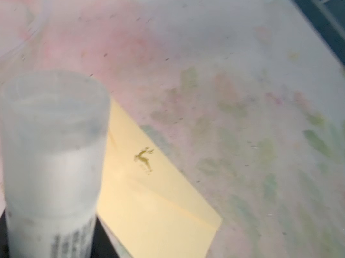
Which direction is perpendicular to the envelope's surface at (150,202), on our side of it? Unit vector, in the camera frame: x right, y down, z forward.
(0.65, -0.22, -0.72)

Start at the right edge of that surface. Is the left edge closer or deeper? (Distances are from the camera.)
Closer.

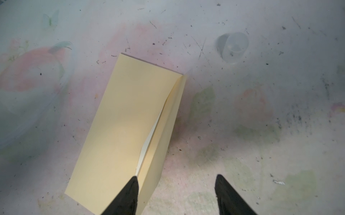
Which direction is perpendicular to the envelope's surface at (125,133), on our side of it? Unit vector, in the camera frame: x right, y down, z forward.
(-0.21, -0.16, -0.97)

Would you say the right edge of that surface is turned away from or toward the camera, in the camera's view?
Toward.

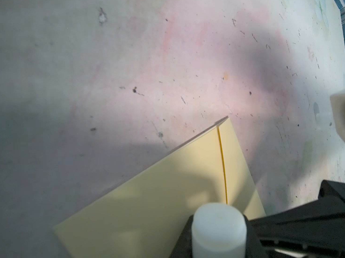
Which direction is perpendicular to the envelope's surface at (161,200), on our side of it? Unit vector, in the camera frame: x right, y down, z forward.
(0.40, -0.12, -0.91)

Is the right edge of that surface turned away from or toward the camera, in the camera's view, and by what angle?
Away by 21 degrees.

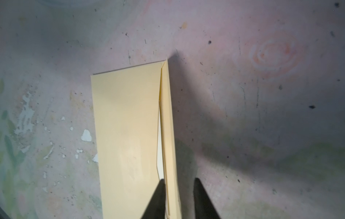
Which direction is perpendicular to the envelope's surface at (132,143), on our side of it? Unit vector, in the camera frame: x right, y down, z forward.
(-0.37, 0.01, -0.93)

